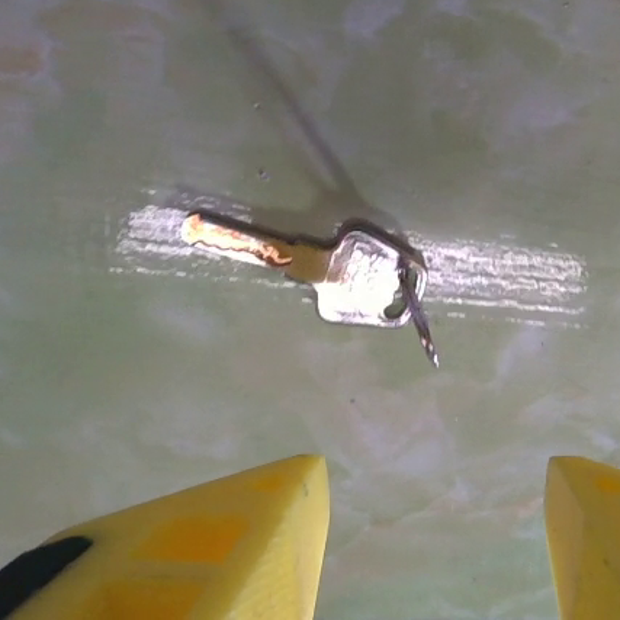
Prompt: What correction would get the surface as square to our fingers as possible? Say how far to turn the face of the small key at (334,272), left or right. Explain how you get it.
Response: Normal (right, down, forward): (-0.06, 0.51, -0.86)
Fingers: (0.19, -0.54, 0.82)
Result: Turn it left by 8 deg.

